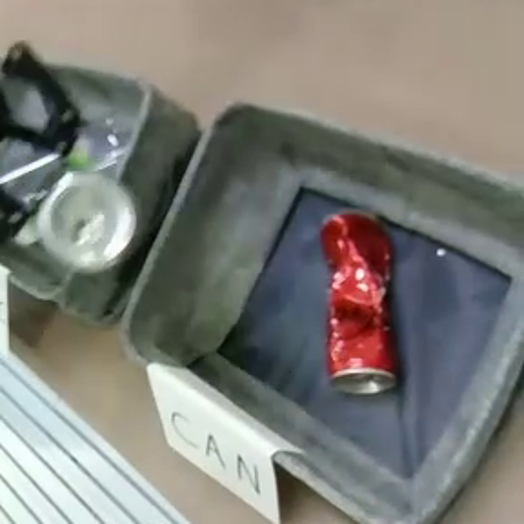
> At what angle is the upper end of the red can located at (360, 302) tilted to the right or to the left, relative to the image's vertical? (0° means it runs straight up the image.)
Left by 2 degrees
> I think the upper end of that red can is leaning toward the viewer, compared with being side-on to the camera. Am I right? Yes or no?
No
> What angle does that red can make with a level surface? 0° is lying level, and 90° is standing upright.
4 degrees
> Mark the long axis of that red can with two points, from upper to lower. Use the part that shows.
(354, 211) and (360, 393)
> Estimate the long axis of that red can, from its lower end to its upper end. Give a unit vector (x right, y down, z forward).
(0.02, -0.87, 0.49)
